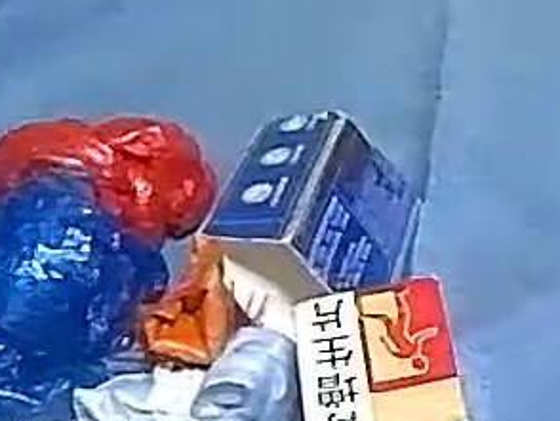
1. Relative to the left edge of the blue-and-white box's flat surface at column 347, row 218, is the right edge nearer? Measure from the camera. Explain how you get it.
Normal (right, down, forward): x=0.75, y=-0.35, z=-0.56
Result: No.
